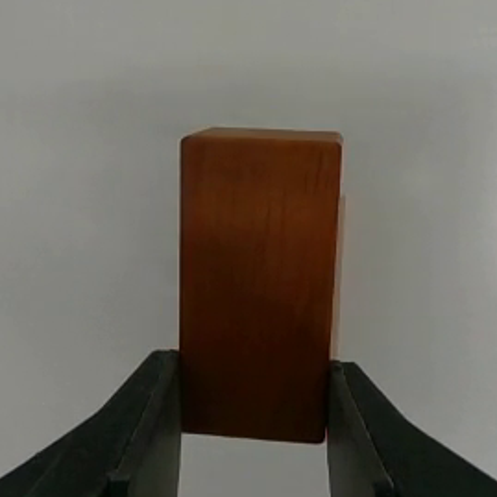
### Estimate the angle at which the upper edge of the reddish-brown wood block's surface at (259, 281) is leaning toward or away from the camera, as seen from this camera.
15 deg toward the camera

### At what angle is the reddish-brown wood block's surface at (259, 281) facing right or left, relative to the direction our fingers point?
8 deg left

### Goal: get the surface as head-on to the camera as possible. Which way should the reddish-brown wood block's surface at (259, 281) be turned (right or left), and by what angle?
turn it 7 deg right

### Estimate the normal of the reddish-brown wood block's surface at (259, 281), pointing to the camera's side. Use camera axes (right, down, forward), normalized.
x=-0.13, y=0.21, z=-0.97

